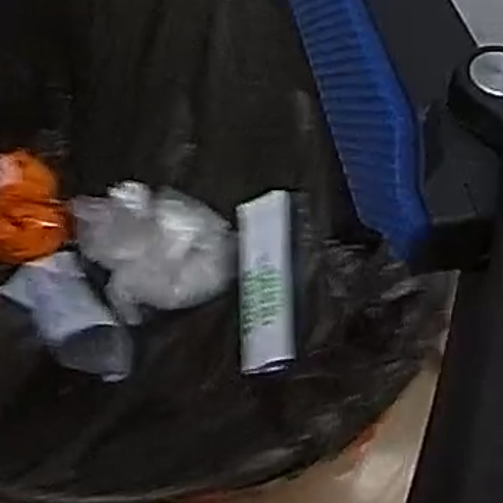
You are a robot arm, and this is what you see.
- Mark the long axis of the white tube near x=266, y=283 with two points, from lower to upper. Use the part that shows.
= x=266, y=373 and x=265, y=192
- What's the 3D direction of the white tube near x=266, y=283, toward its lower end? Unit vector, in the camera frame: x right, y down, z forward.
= x=0.02, y=0.91, z=-0.42
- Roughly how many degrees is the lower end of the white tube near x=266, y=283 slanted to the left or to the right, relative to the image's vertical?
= 0°
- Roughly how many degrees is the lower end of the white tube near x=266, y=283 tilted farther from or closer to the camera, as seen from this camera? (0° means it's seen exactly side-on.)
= 23° closer
